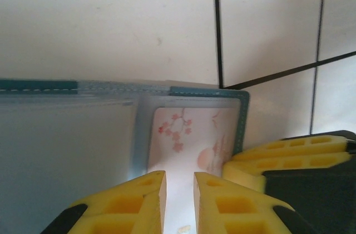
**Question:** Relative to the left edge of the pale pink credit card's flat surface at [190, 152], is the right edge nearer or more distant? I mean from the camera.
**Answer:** more distant

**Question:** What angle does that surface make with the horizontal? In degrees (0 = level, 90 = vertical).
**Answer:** 1 deg

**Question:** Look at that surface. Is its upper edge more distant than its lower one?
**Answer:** no

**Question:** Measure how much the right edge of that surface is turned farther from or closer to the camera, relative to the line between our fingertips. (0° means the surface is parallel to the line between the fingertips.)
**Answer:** farther by 31 deg

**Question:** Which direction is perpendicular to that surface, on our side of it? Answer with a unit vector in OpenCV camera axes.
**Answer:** (0.51, 0.27, -0.81)

